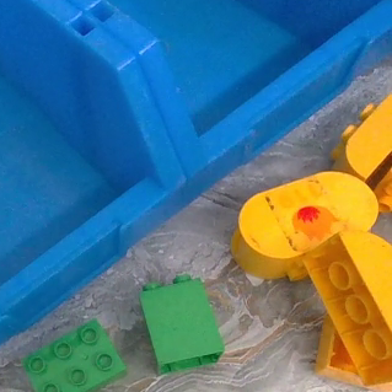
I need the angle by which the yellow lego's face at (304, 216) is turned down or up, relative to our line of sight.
up by 26°
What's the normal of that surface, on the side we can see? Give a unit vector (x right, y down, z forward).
(0.05, -0.47, -0.88)
